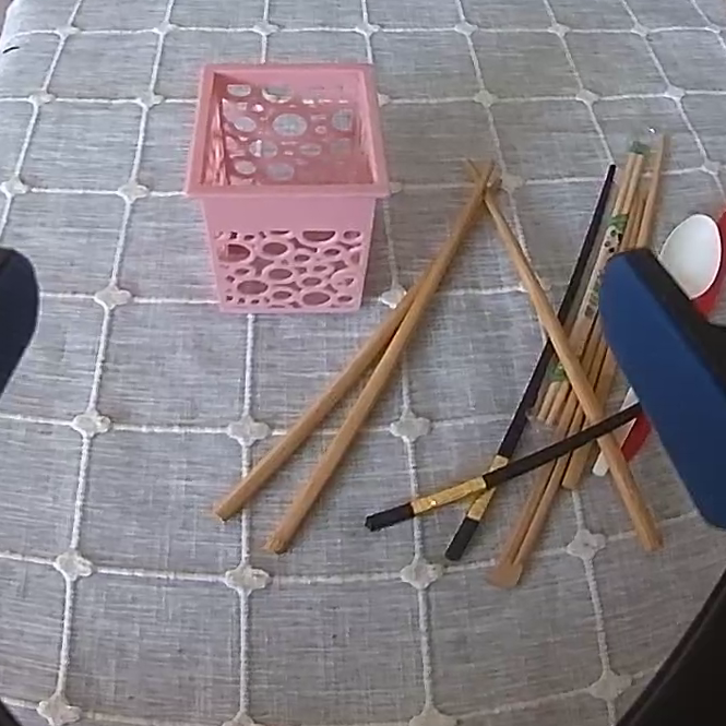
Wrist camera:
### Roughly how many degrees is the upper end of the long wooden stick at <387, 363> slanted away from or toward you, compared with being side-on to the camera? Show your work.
Ends: upper <490, 164>; lower <271, 552>
Axis, lower to upper (right, down, forward): [0.45, -0.81, 0.37]
Result: away from me by 26 degrees

